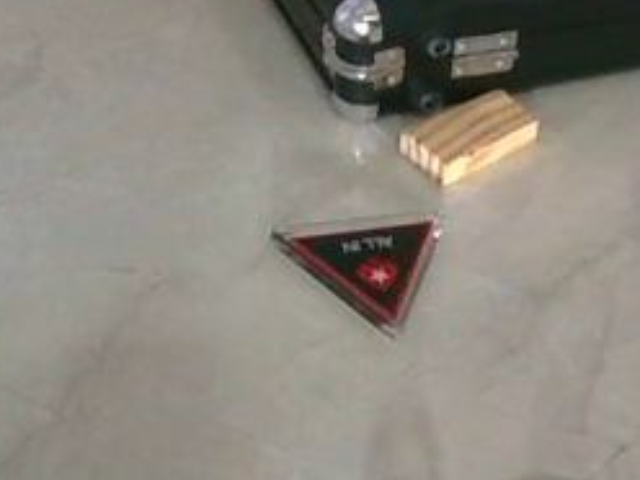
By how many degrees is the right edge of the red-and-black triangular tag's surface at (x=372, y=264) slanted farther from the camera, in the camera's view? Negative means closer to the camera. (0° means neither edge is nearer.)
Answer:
4
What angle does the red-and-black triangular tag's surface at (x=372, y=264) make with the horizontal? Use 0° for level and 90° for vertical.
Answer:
1°
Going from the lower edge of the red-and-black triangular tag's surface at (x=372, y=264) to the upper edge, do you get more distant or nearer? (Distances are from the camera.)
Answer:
more distant
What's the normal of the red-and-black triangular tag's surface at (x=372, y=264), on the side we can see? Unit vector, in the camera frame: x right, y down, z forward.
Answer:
x=0.02, y=-0.69, z=-0.72
